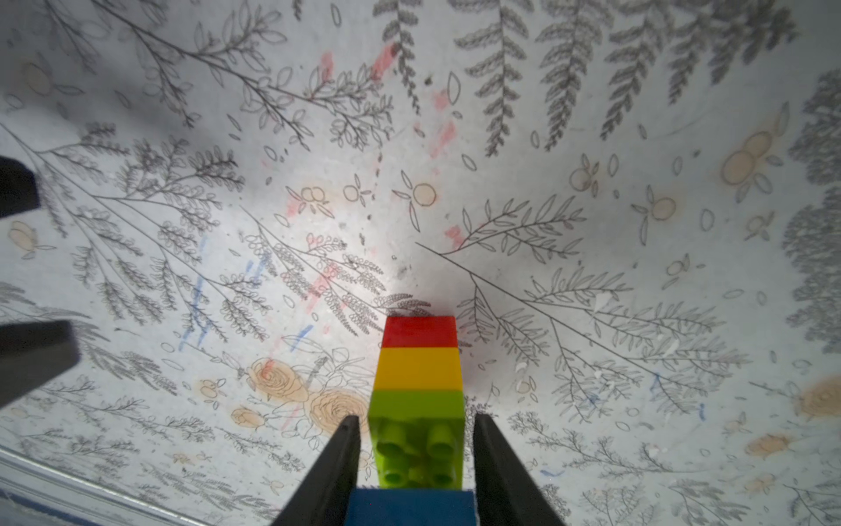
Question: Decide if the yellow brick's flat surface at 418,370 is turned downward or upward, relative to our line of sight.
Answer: Up.

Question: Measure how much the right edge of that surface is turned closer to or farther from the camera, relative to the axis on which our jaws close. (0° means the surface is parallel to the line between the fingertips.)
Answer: 3° closer.

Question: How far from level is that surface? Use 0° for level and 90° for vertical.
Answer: 90°.

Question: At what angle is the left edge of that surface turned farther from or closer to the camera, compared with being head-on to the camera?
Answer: 4° farther.

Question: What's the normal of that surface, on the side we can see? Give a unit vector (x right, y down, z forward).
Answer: x=-0.04, y=-0.88, z=-0.46

